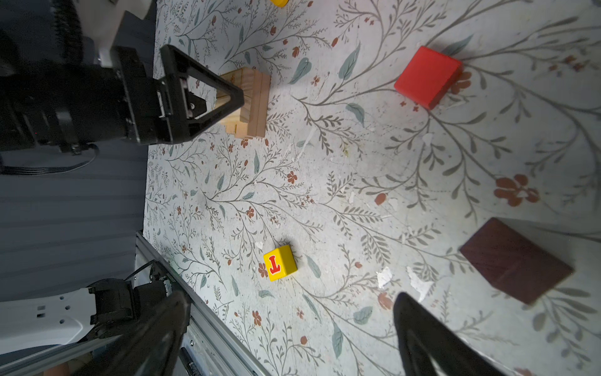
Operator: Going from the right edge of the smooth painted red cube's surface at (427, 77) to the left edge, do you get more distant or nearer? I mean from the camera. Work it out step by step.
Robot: Normal (right, down, forward): x=-0.63, y=0.00, z=-0.77
Result: more distant
